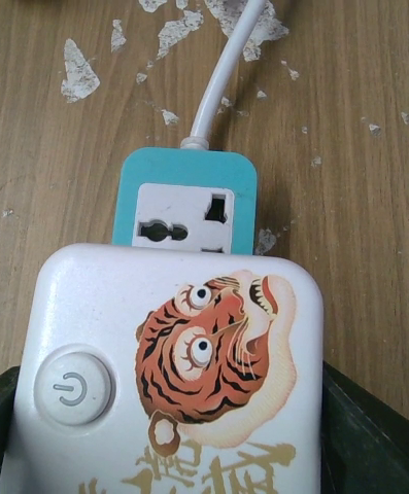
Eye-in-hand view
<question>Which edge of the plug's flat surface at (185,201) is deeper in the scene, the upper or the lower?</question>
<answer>The upper edge</answer>
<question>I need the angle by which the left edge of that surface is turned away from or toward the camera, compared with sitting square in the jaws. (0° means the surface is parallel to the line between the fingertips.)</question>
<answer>Away from the camera by 4 degrees</answer>
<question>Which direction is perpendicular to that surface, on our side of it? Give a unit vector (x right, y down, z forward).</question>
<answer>[0.03, -0.19, -0.98]</answer>
